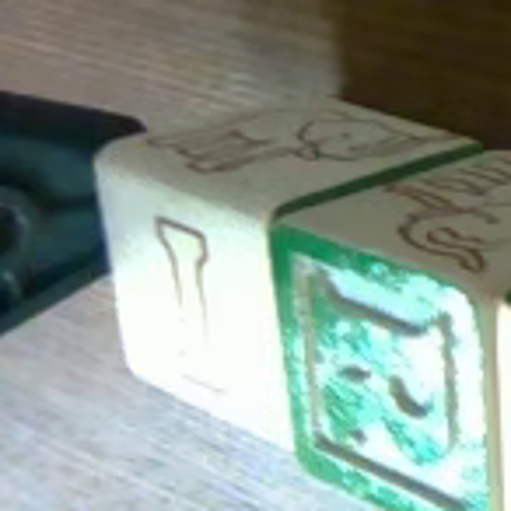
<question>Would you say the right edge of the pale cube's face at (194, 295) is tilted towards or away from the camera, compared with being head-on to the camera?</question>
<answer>towards</answer>
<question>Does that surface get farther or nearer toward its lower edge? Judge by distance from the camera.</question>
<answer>farther</answer>
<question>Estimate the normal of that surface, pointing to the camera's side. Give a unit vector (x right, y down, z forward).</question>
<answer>(-0.82, 0.30, -0.49)</answer>
